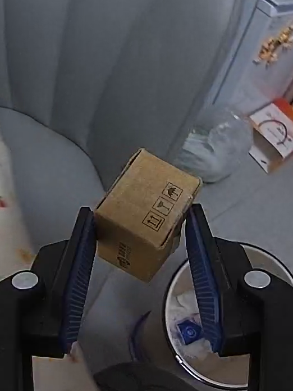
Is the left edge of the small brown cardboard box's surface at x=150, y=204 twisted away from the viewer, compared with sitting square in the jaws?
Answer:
no
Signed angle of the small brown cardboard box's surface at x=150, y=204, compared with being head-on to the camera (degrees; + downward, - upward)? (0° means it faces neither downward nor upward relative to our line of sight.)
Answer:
-28
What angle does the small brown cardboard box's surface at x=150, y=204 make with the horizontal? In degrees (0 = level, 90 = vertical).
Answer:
3°
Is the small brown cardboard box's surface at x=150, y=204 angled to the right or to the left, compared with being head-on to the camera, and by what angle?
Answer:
12° to the right
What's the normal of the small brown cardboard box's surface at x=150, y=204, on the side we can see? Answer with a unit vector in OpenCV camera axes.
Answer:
(0.17, -0.49, -0.85)
